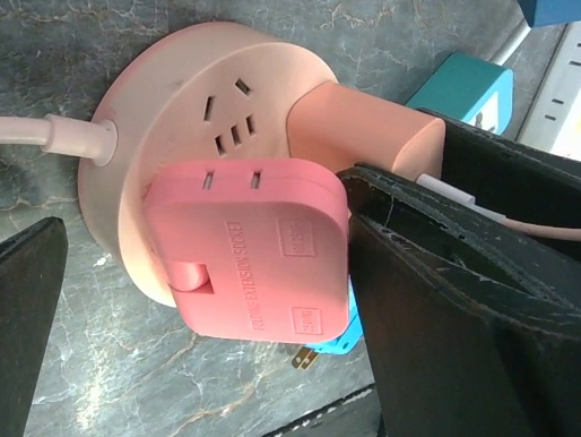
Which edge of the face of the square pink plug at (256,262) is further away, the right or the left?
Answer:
Left.
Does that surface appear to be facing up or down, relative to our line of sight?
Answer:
Down.
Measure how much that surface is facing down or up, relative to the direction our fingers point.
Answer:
Up by 14°.
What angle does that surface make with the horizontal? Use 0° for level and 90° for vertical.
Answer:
49°.
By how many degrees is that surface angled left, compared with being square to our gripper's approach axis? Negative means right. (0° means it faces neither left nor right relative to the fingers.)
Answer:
14
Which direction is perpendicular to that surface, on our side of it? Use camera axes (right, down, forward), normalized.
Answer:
[-0.10, 0.65, -0.75]
